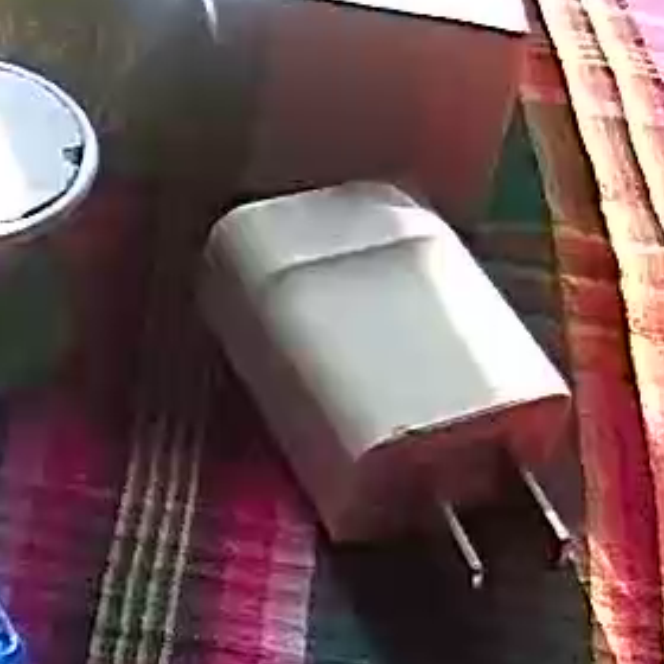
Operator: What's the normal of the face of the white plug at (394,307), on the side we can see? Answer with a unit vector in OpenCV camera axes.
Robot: [0.21, -0.68, -0.70]
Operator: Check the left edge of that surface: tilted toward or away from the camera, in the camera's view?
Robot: toward
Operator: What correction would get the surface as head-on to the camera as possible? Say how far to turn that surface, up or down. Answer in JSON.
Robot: {"turn": "down", "degrees": 46}
